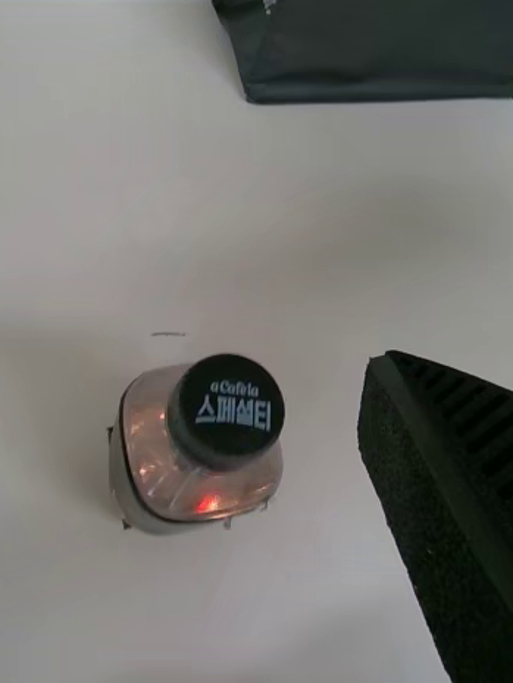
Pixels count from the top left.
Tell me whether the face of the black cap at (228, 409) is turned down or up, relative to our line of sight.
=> Up.
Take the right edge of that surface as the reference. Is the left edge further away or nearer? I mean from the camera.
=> Nearer.
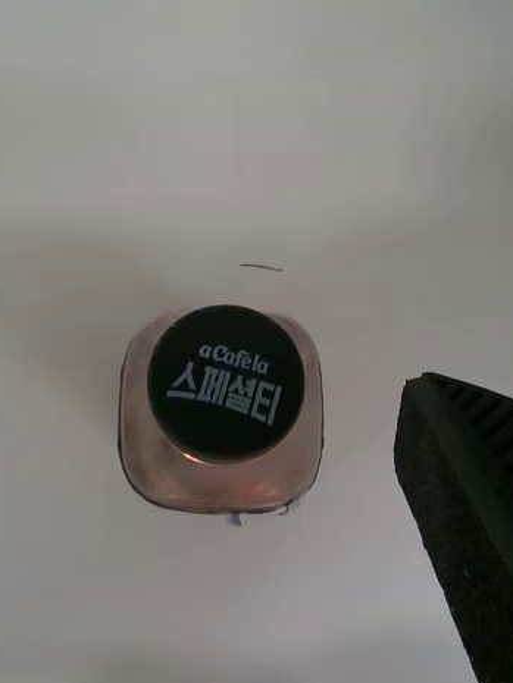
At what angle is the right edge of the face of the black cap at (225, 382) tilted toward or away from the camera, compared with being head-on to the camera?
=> 6° away.
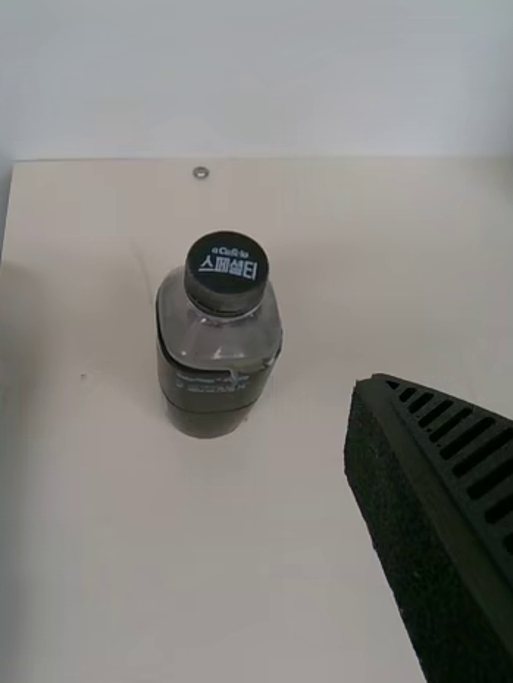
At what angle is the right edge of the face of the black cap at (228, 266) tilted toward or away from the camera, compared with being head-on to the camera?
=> 7° away.
